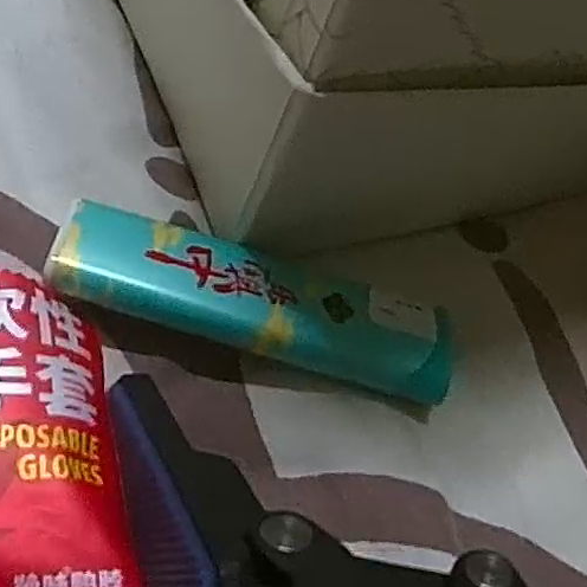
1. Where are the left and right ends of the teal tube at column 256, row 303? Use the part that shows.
column 54, row 236 and column 455, row 369
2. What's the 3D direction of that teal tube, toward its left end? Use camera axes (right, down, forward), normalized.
x=-0.93, y=-0.30, z=-0.21
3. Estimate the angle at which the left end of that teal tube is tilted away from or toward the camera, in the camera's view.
11 degrees toward
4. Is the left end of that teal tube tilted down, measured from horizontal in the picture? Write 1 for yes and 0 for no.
0
